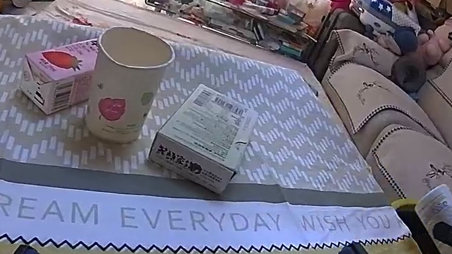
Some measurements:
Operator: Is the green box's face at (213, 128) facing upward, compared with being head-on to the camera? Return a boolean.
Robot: True
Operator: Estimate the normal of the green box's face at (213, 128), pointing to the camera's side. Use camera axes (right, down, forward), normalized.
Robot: [0.38, -0.77, -0.50]
